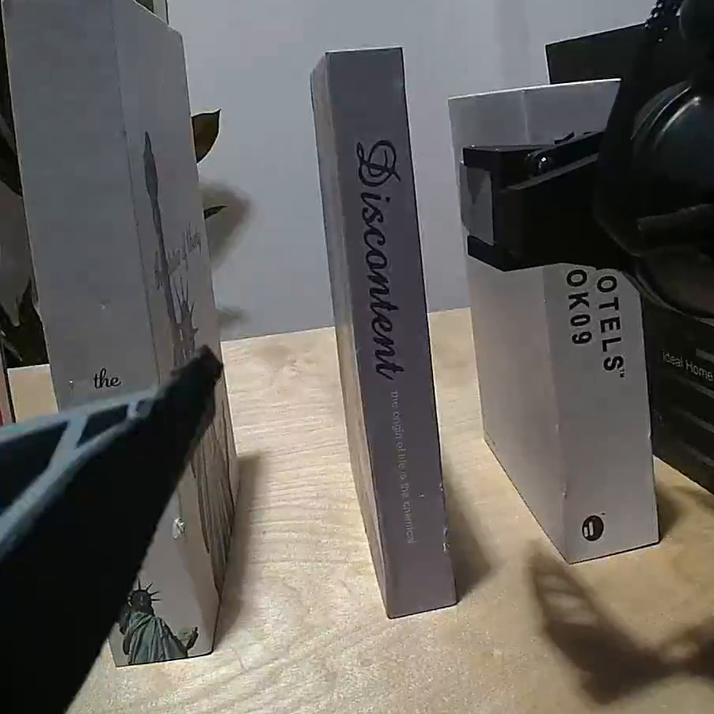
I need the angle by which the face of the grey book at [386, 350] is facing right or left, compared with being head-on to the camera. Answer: 6° right
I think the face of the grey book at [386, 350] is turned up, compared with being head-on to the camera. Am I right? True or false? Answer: False
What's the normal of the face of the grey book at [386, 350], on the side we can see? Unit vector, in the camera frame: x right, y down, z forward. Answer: x=0.06, y=0.30, z=-0.95
